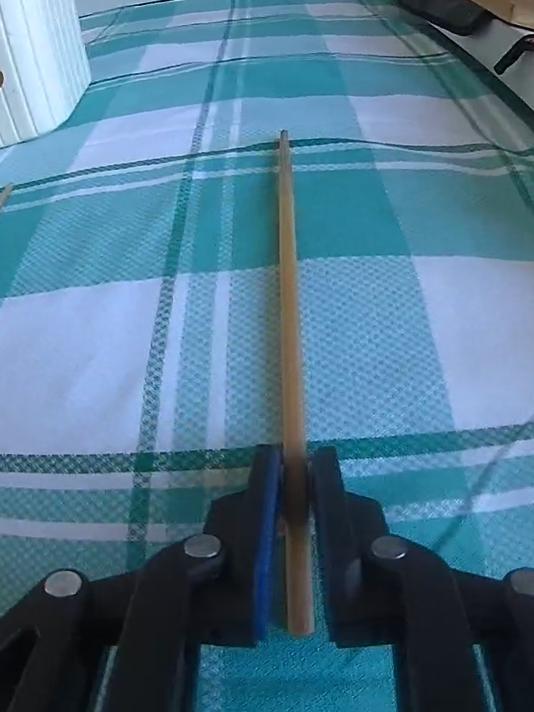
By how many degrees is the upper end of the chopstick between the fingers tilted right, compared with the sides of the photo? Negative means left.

-2

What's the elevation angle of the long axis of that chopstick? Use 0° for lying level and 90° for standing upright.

1 deg.

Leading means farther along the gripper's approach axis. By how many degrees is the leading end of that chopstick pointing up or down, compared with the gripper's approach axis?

Up by 38 deg.

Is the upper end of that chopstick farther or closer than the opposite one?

Farther.

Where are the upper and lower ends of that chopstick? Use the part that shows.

(283,131) and (300,635)

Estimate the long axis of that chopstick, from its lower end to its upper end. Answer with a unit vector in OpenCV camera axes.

[0.00, -0.82, 0.58]

